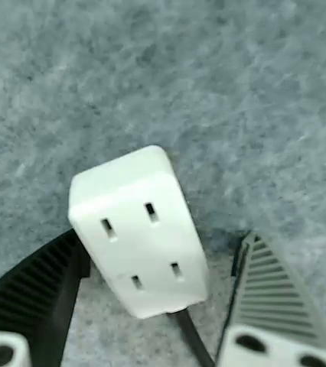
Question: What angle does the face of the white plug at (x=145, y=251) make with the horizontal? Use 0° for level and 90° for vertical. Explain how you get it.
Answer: Normal (right, down, forward): [0.13, 0.50, -0.86]
Up: [0.12, 0.41, -0.90]
Result: 6 degrees

